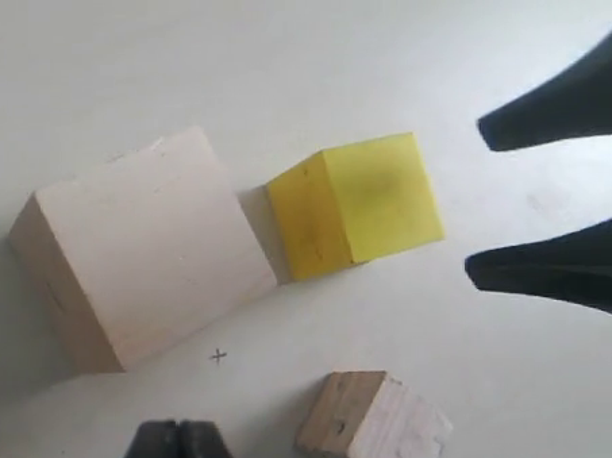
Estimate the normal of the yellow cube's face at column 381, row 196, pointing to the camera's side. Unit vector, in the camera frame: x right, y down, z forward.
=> (0.54, -0.18, -0.82)
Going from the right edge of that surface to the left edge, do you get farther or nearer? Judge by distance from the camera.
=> Nearer.
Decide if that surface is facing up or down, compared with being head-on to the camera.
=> Up.
